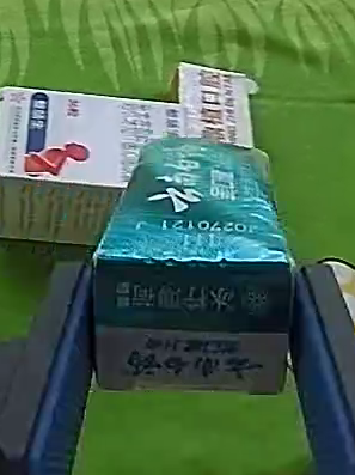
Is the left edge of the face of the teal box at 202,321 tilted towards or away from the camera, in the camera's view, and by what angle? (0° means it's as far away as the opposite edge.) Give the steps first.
Normal (right, down, forward): (-0.01, 0.39, -0.92)
Result: towards by 2°
